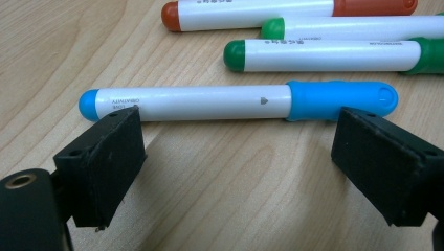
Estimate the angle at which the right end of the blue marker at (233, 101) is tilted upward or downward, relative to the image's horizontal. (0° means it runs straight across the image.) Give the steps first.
Ends: right (397, 100); left (78, 103)
Result: Up by 1 degree

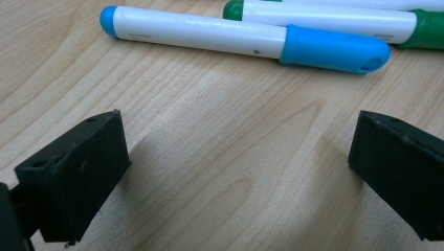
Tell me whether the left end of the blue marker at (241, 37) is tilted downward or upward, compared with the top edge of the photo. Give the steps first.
Ends: left (99, 18); right (388, 59)
Result: Up

